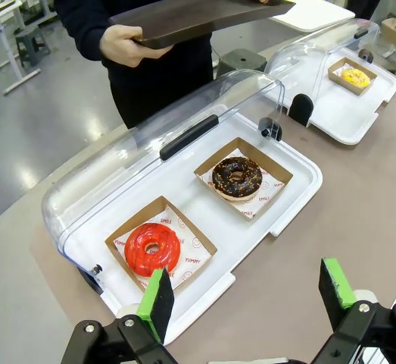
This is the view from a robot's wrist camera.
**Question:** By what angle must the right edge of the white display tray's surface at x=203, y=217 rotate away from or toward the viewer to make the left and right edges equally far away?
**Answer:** turn it away from the viewer by 2°

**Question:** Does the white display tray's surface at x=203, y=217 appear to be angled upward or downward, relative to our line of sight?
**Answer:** upward

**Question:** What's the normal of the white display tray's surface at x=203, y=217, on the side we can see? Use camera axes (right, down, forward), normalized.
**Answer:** [-0.05, -0.56, -0.83]

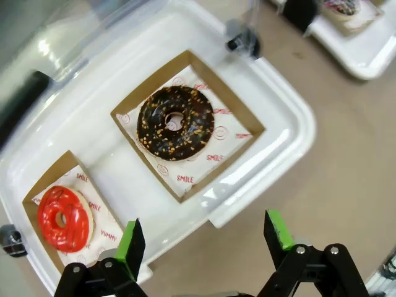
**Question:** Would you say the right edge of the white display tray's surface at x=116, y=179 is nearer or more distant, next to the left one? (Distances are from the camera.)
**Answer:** nearer

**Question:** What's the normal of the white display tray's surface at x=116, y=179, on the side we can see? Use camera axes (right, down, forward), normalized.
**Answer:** [-0.09, -0.15, -0.98]

